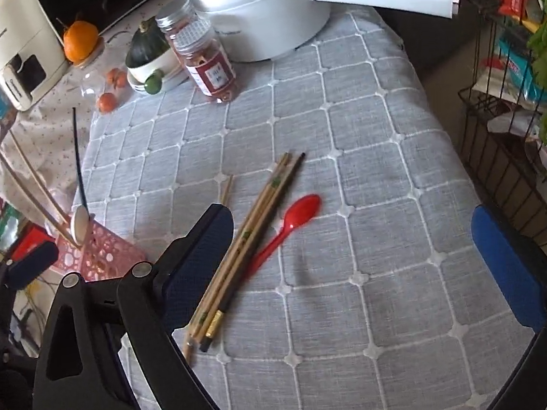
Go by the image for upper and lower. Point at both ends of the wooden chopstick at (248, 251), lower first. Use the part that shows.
(199, 349) and (301, 151)
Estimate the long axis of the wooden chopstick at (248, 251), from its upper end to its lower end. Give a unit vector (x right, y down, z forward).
(-0.46, 0.85, -0.24)
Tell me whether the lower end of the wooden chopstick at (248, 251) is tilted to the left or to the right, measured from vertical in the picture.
Left.
